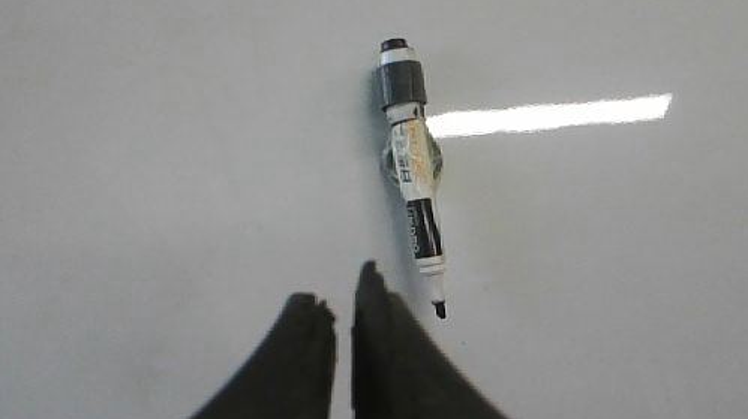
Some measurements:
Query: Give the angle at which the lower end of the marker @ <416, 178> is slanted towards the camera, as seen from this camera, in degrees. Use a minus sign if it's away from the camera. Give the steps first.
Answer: Ends: lower <439, 318>; upper <393, 39>
Axis, upper to lower (right, down, forward): [0.16, 0.99, 0.04]
Result: 0
